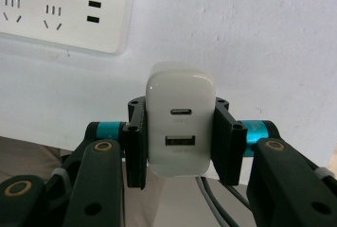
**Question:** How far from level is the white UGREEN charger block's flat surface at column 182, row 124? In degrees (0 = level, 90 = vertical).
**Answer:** 4 deg

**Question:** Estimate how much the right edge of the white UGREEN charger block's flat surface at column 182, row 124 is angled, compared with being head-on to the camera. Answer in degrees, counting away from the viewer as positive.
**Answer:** 7

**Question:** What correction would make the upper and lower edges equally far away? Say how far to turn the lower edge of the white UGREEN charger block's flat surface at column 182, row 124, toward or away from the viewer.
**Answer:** Turn it toward the viewer by 19 deg

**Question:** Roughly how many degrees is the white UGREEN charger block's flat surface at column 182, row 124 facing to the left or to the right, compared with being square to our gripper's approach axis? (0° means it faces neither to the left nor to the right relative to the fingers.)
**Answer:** 0 deg

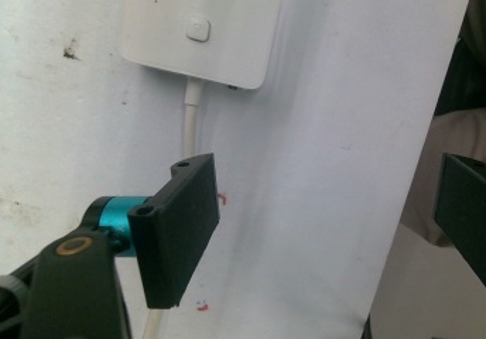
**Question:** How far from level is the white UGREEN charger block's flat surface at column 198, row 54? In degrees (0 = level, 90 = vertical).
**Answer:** 1 deg

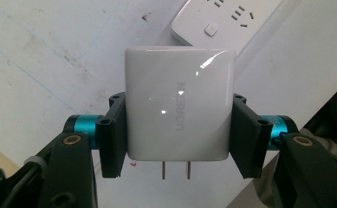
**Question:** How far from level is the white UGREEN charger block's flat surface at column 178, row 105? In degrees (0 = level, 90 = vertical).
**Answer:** 6 deg

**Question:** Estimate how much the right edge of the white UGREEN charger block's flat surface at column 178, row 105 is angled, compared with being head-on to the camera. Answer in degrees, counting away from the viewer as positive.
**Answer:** 5

